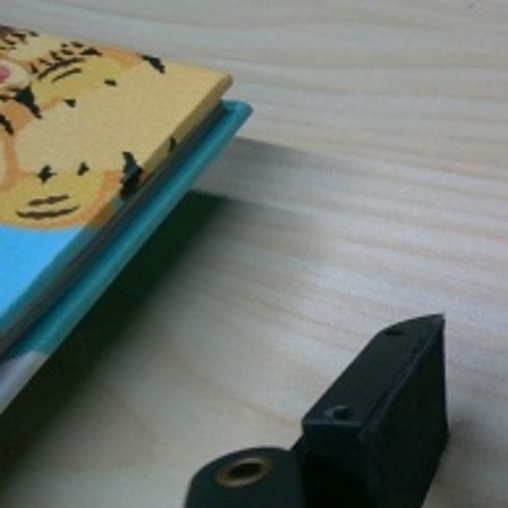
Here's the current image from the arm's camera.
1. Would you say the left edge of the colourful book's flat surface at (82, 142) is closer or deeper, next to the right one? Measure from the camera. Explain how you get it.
Normal (right, down, forward): (-0.36, -0.59, -0.72)
Result: deeper
